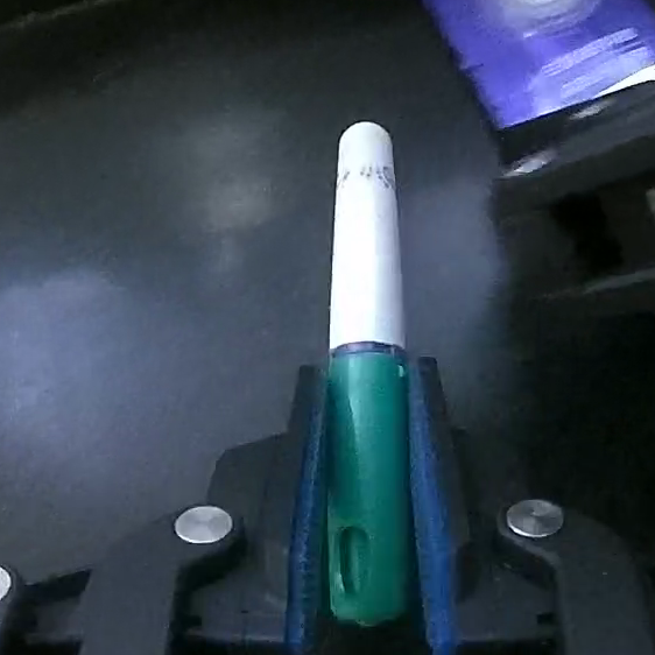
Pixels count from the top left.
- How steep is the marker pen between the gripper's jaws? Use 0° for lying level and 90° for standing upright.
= 12 degrees
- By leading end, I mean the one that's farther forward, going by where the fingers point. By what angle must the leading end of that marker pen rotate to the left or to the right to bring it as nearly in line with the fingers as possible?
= 0 degrees
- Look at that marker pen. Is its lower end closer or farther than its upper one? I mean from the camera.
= closer
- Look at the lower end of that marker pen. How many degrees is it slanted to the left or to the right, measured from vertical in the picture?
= to the right by 1 degree
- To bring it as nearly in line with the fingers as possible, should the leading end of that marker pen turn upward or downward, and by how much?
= turn it downward by 30 degrees
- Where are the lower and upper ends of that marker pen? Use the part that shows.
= (373, 625) and (362, 122)
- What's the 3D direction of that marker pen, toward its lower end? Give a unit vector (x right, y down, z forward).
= [-0.02, 0.81, -0.58]
